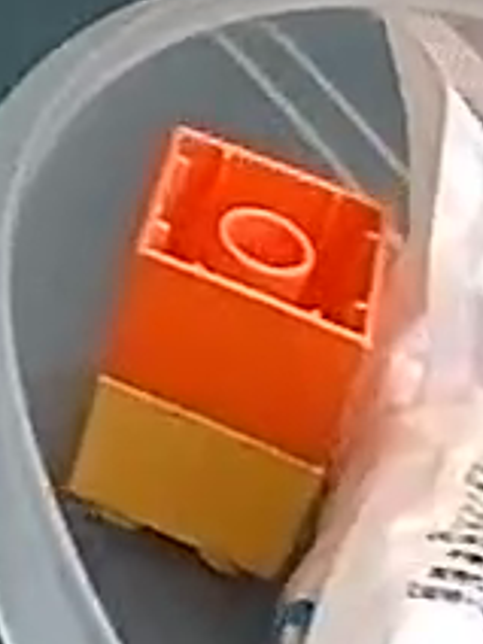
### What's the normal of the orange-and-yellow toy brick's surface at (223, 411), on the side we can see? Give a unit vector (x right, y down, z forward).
x=-0.14, y=0.52, z=-0.84

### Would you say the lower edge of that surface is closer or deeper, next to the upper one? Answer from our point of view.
deeper

